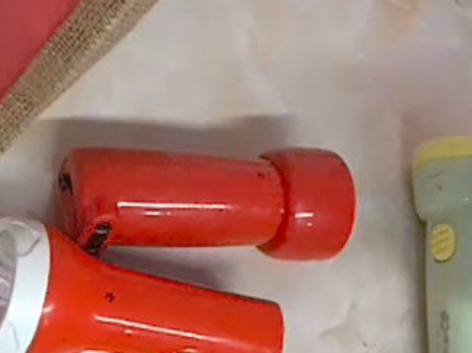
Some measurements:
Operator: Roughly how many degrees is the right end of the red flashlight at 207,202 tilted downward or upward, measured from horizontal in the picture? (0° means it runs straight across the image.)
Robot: Down by 2°
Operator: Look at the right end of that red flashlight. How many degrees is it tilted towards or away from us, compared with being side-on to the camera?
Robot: Away by 29°
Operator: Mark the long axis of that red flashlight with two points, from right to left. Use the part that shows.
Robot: 355,207 and 57,196
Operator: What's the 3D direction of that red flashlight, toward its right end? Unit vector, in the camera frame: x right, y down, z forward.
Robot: x=0.87, y=0.05, z=0.49
